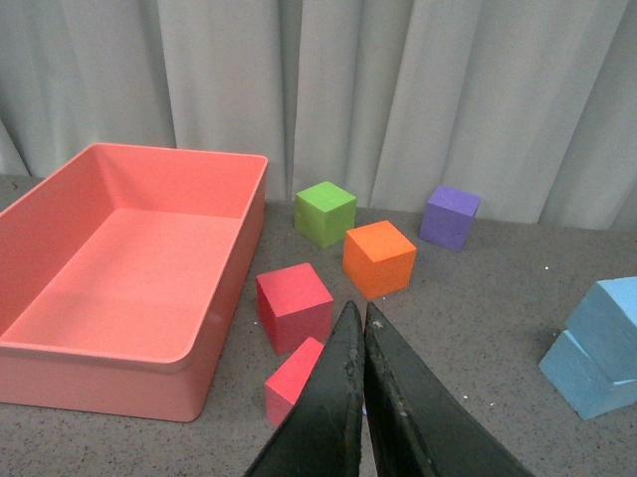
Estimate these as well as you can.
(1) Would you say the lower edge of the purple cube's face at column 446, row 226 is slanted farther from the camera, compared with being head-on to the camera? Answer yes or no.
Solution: yes
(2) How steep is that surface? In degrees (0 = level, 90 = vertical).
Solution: 89 deg
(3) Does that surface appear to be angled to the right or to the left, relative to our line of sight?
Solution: left
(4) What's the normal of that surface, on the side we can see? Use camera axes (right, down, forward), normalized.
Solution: [-0.53, 0.50, -0.69]
